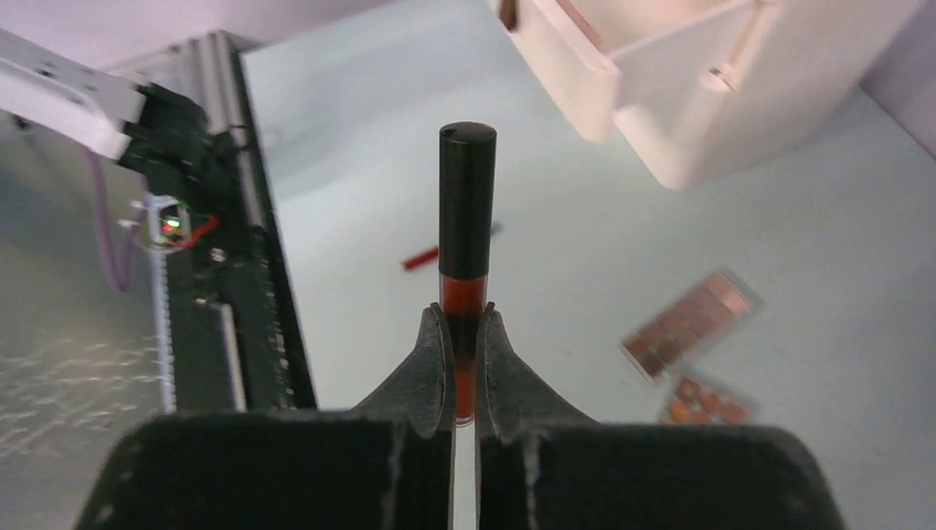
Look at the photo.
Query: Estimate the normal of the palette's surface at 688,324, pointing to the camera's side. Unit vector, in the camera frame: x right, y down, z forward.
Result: (-0.10, -0.43, -0.90)
